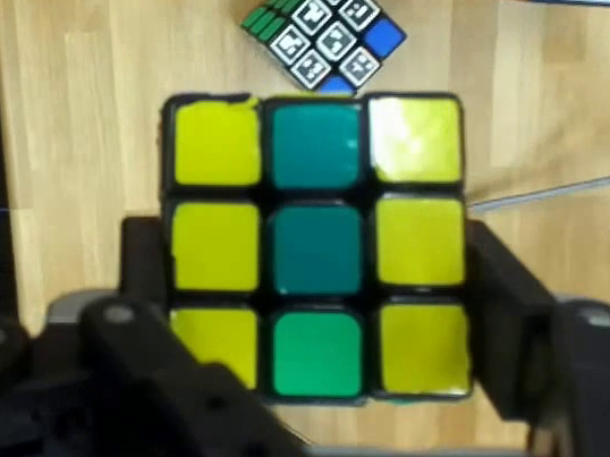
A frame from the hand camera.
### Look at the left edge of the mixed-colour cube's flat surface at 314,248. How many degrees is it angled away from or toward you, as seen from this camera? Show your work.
Normal (right, down, forward): (0.19, -0.04, -0.98)
Result: 12° toward

